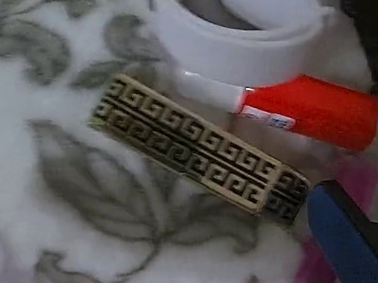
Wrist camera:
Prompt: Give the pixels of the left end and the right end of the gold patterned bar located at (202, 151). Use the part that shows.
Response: (102, 94) and (302, 205)

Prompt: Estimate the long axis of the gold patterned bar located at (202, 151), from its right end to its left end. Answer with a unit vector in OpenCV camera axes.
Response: (-0.87, -0.49, -0.11)

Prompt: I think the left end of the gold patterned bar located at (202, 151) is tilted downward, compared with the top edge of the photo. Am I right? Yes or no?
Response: No

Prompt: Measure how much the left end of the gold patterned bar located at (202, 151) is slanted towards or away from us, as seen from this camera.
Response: Towards us by 10°

